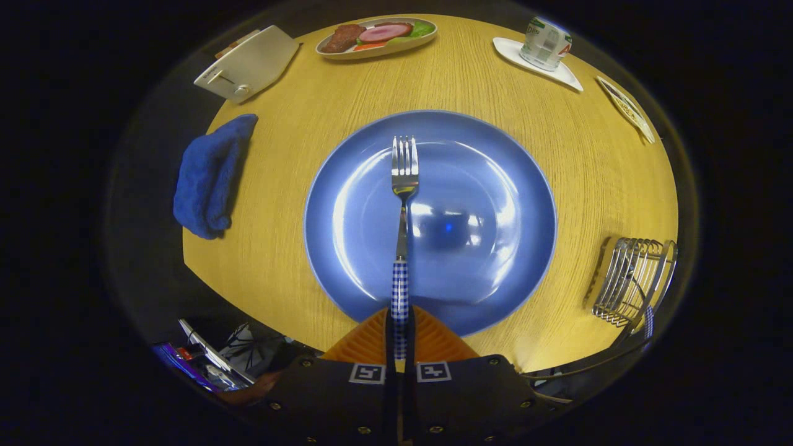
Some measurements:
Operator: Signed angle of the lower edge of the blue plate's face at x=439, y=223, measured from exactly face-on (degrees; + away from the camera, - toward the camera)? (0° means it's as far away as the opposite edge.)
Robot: -3
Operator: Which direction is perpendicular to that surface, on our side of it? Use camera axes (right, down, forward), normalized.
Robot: x=-0.17, y=-0.05, z=-0.98
